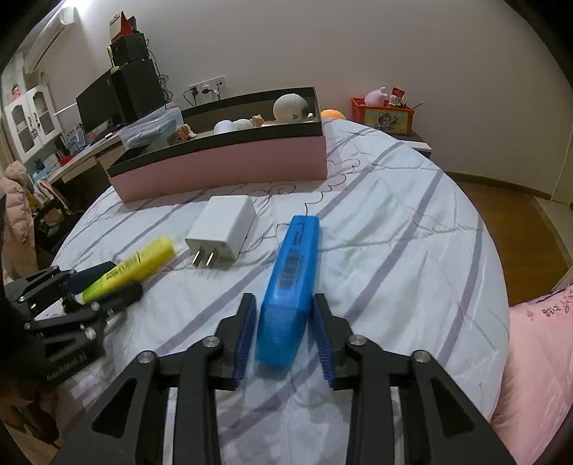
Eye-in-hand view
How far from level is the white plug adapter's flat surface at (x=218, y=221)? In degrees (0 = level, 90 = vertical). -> 2 degrees
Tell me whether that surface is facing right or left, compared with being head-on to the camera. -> Left
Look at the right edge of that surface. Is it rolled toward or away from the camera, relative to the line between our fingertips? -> Toward the camera
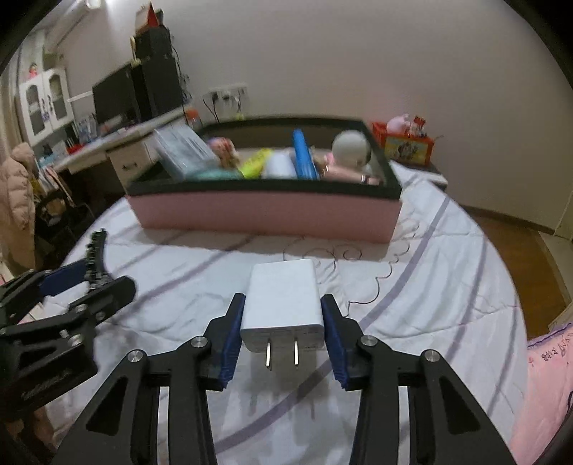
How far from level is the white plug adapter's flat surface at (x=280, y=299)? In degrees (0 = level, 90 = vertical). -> 13 degrees
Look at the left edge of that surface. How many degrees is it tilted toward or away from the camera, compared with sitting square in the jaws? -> 7 degrees away from the camera
